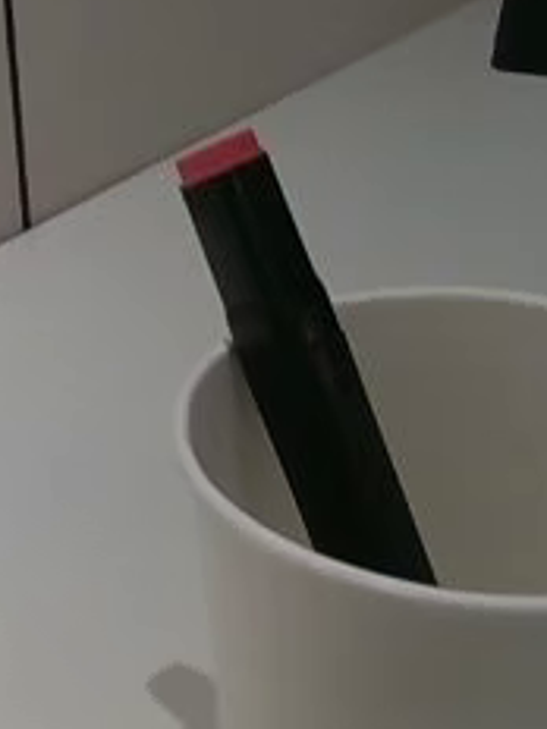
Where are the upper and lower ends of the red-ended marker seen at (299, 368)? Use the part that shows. (210, 145) and (389, 596)
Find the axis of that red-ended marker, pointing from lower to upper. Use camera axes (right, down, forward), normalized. [-0.36, -0.92, -0.18]
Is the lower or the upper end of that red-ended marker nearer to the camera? Upper
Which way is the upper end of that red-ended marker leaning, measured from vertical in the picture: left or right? Left
